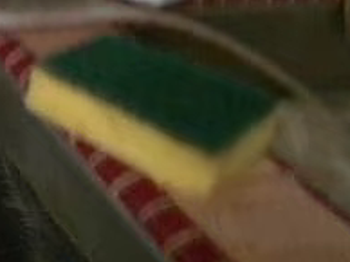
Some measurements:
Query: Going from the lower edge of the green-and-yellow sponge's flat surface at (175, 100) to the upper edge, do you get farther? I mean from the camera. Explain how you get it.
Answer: Normal (right, down, forward): [0.26, -0.78, -0.57]
Result: yes
